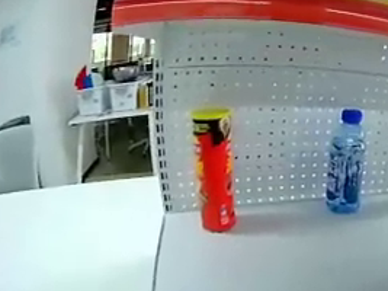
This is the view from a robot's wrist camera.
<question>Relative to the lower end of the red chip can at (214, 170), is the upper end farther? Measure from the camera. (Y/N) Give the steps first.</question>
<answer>Ends: upper (210, 108); lower (222, 231)
Axis, lower to upper (right, down, forward): x=-0.10, y=-0.95, z=-0.28
Result: N</answer>
